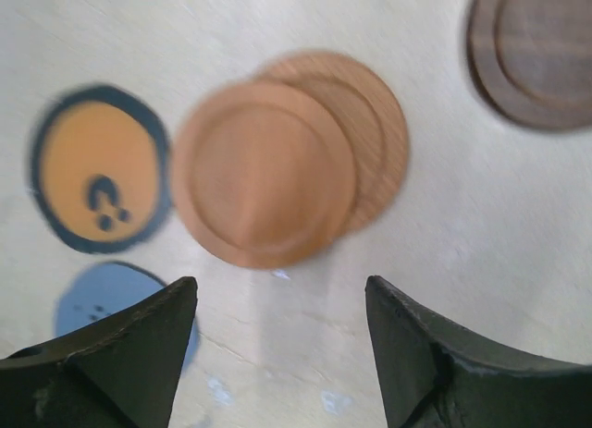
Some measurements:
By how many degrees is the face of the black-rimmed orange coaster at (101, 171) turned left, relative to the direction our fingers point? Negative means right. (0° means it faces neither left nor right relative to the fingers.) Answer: 7
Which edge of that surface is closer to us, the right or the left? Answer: right
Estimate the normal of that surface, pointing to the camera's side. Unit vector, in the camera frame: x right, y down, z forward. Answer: x=-0.11, y=0.20, z=-0.97
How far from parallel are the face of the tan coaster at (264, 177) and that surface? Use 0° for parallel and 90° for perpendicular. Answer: 6 degrees
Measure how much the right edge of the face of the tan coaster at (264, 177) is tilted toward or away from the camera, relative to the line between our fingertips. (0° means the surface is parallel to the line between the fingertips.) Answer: 11 degrees toward
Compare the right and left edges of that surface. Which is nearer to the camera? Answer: right
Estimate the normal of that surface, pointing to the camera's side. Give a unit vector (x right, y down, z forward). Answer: x=-0.20, y=0.17, z=-0.96
